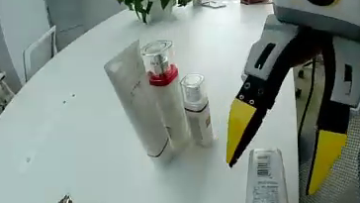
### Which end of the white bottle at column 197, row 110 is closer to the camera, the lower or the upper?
the upper end

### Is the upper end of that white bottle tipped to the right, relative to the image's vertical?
no

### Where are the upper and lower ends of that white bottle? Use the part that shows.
column 191, row 73 and column 205, row 146

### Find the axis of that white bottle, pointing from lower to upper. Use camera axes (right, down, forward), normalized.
x=-0.21, y=-0.81, z=-0.55

